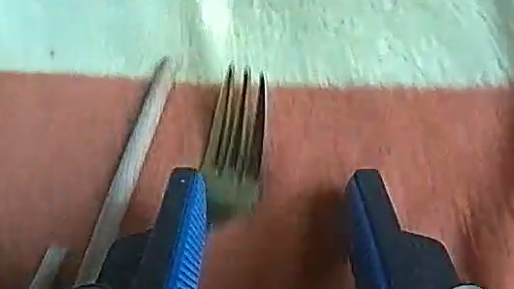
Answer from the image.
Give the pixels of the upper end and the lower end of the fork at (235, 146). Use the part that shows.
(245, 68) and (226, 224)
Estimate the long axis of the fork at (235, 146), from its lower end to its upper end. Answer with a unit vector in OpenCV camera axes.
(0.11, -0.95, 0.30)
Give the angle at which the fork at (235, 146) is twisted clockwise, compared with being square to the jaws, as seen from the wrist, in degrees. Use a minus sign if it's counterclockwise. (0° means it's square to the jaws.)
8
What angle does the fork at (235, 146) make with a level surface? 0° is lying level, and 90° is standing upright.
1 degree
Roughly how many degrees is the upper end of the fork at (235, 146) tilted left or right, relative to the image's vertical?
Right by 7 degrees
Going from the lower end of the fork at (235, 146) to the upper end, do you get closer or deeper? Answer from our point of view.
Deeper
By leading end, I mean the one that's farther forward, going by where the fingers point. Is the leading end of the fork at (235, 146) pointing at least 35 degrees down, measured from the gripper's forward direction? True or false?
False
